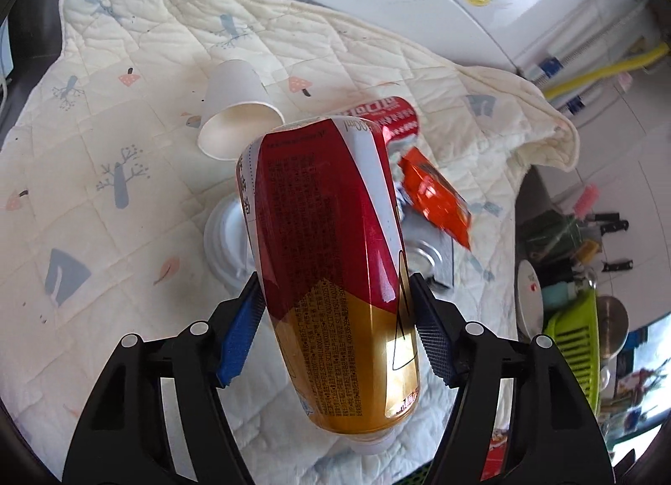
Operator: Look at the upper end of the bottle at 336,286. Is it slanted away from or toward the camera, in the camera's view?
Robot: Toward.
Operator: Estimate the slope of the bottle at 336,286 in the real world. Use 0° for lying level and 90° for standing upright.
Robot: 15°.
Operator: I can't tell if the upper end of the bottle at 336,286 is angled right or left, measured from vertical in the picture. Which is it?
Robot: Left.
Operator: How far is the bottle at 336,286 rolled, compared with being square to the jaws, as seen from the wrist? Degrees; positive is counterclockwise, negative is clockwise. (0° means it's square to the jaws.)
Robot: 12
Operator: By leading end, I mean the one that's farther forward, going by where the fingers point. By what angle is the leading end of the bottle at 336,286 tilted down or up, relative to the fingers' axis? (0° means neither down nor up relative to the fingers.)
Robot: 73° up.
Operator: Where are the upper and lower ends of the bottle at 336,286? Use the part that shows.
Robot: 302,120 and 373,448
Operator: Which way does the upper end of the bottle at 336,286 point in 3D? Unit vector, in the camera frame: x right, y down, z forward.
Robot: [-0.20, -0.98, -0.09]
